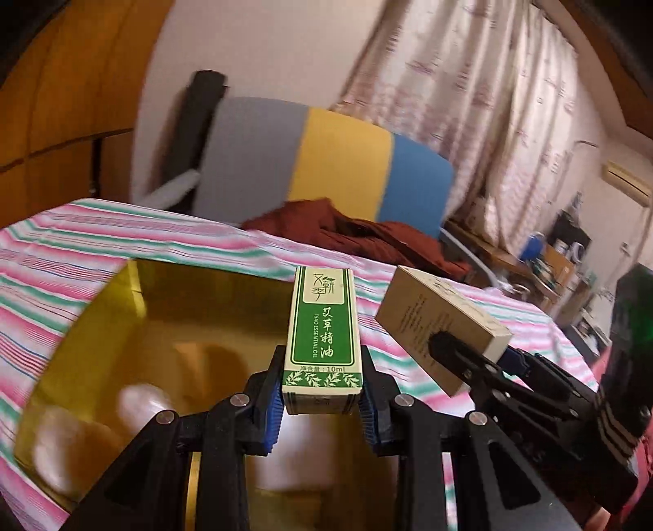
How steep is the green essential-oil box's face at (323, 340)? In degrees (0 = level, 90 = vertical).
18°
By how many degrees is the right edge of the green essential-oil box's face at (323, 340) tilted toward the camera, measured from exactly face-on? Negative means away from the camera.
1
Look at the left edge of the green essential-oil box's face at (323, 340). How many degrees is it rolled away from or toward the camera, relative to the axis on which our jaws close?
Away by 2°
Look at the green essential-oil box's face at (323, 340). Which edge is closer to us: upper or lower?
Lower
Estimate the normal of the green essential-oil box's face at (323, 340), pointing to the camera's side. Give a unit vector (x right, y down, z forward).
(-0.01, -0.76, -0.64)
